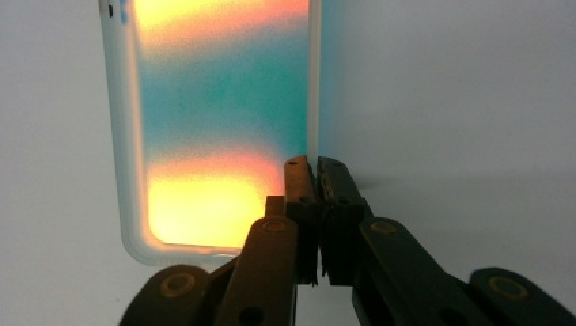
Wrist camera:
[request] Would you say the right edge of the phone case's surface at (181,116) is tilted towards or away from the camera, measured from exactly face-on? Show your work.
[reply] Normal (right, down, forward): x=-0.21, y=0.17, z=-0.96
Result: Towards.
